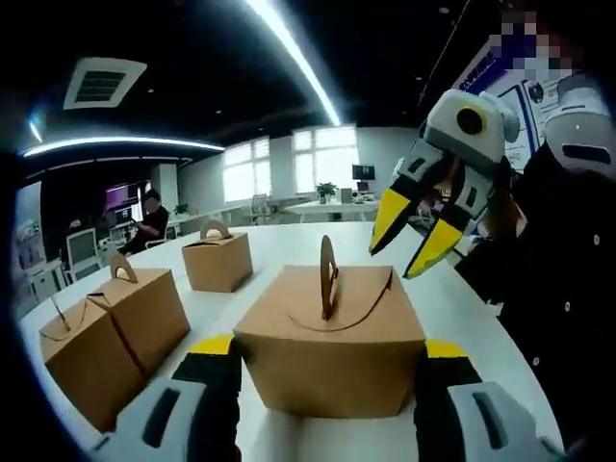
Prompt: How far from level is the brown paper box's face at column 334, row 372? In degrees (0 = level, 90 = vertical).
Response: 90°

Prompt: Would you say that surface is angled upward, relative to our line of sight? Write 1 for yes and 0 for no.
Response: 0

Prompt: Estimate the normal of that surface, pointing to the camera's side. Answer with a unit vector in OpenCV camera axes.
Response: [-0.20, 0.19, -0.96]

